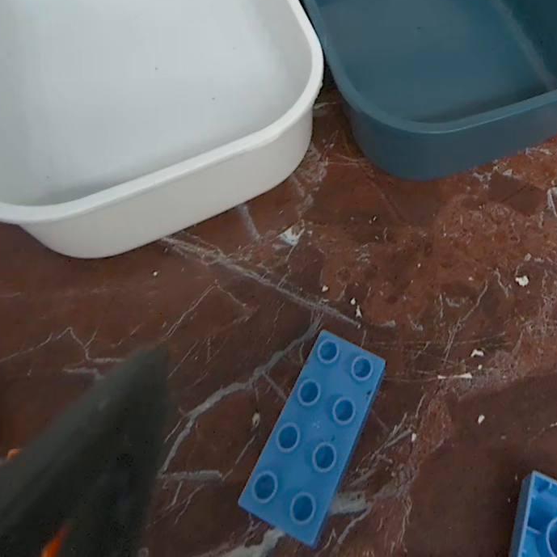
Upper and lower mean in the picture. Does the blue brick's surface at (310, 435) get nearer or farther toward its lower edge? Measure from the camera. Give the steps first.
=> Normal (right, down, forward): x=-0.11, y=-0.40, z=-0.91
Result: nearer
